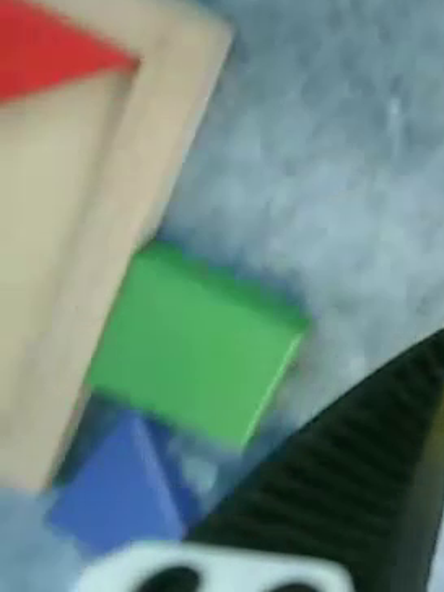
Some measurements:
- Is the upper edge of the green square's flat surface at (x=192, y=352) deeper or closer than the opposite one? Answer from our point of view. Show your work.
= Normal (right, down, forward): (-0.39, 0.48, -0.79)
Result: Closer.
